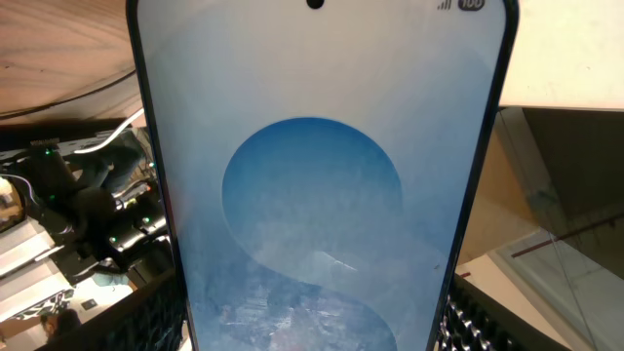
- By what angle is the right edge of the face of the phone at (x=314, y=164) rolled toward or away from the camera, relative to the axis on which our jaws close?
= Toward the camera by 3°
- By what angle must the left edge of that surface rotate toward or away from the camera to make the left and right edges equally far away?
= Turn it toward the camera by 3°
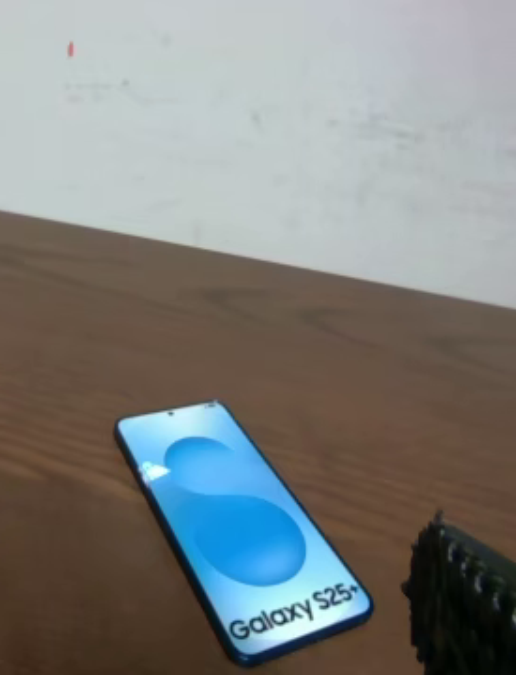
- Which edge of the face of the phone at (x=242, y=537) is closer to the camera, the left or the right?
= The left edge
